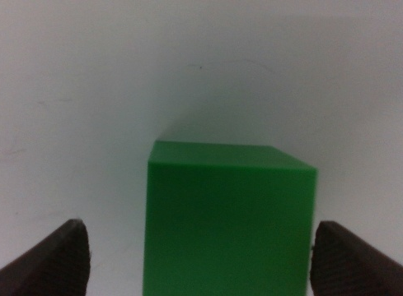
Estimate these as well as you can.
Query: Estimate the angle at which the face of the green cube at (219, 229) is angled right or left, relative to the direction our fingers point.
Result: right by 4 deg
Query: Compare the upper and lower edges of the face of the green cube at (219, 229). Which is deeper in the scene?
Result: the lower edge
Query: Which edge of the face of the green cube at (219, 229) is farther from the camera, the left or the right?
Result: the right edge
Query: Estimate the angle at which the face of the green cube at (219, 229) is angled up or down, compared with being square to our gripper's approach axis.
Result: up by 13 deg
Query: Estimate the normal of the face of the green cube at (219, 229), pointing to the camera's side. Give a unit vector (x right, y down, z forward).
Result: (0.11, 0.12, -0.99)
